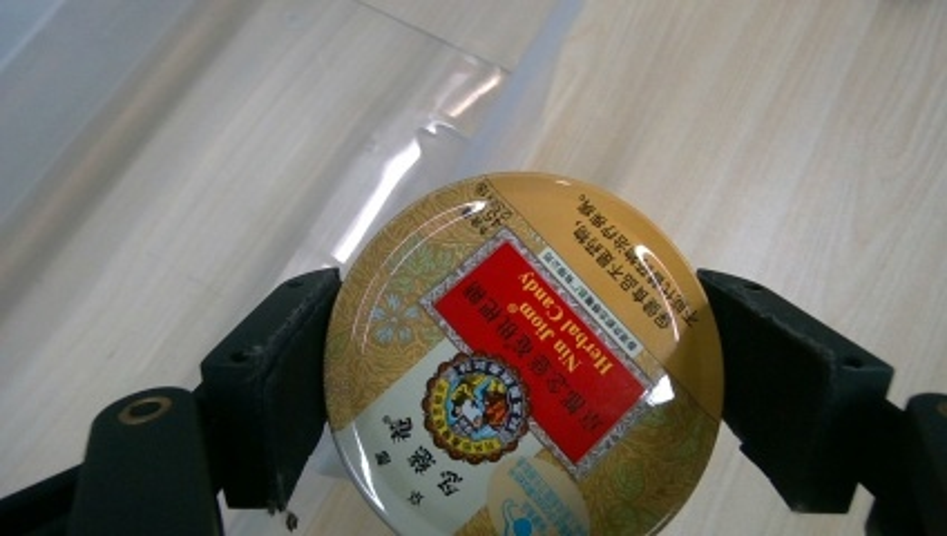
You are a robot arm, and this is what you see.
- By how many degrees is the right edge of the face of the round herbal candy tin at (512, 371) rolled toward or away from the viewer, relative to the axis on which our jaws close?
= Away by 1 deg
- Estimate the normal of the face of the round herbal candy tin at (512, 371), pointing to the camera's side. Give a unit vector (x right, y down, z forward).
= (0.01, -0.14, -0.99)
